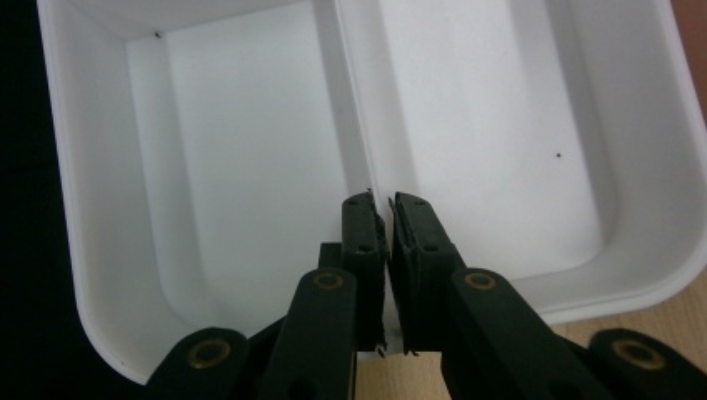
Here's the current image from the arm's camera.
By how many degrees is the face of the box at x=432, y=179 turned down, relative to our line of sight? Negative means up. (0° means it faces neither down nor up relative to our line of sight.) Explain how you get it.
Normal (right, down, forward): (-0.08, -0.04, -1.00)
Result: -6
